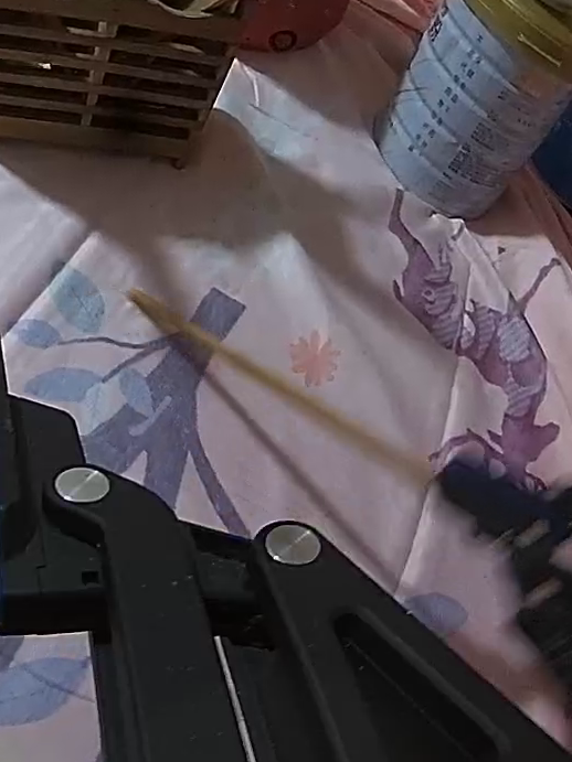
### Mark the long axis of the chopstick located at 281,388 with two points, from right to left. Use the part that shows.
431,480 and 128,293

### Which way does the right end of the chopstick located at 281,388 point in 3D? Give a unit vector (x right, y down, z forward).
(0.83, 0.51, 0.21)

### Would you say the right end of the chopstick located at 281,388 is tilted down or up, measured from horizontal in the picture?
Down.

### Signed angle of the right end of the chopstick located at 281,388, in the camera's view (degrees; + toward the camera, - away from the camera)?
-13

